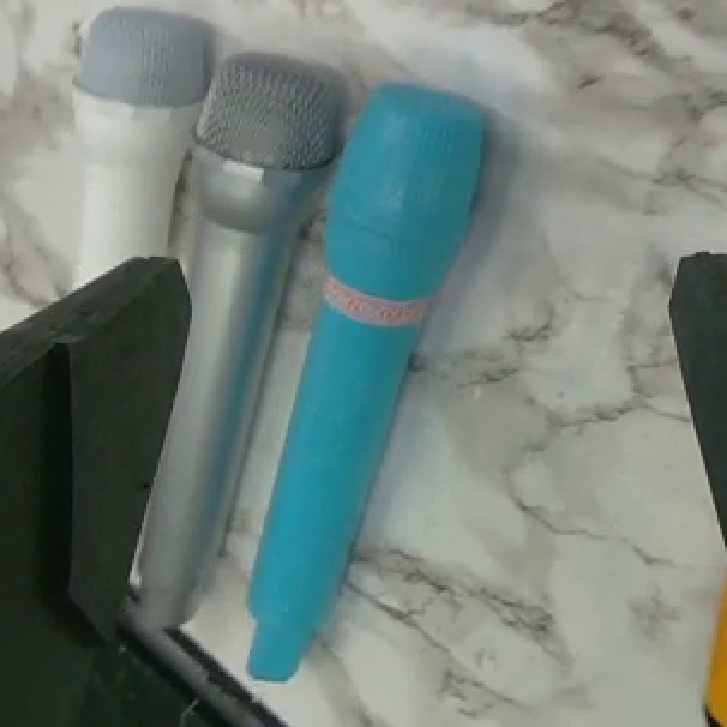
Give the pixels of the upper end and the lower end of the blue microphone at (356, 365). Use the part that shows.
(436, 89) and (264, 680)
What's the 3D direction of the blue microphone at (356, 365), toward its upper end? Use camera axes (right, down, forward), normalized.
[0.23, -0.81, -0.54]
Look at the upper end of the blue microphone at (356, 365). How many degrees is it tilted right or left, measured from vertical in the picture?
Right by 16°
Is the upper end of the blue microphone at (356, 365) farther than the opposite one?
No
